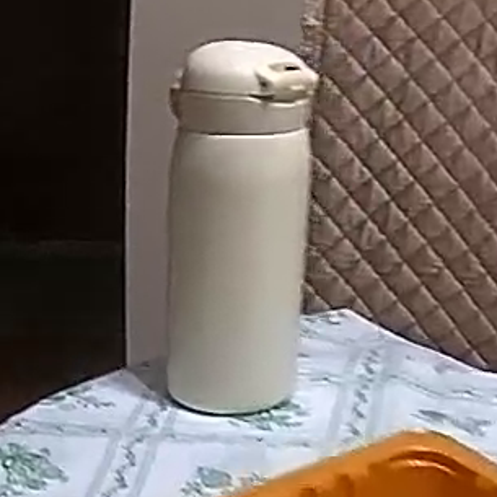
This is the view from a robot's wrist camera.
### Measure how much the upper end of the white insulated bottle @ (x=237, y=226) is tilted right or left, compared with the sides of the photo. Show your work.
Ends: upper (x=247, y=40); lower (x=231, y=414)
Result: 2 degrees right

